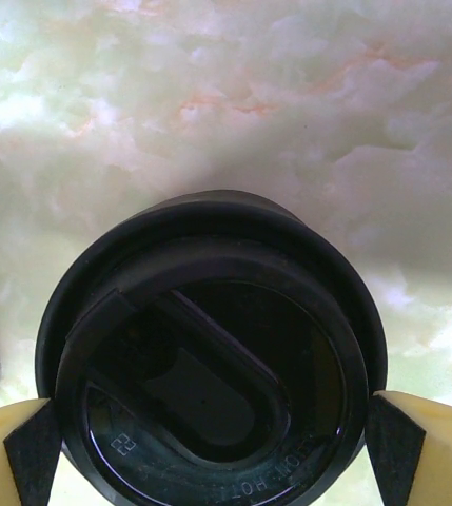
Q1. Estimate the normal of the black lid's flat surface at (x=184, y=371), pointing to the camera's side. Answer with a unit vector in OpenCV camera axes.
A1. [0.08, 0.22, -0.97]

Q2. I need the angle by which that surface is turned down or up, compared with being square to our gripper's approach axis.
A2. 12° up

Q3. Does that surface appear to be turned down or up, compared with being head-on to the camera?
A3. down

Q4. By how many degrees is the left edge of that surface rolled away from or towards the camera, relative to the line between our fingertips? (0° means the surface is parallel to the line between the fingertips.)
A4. 2° towards

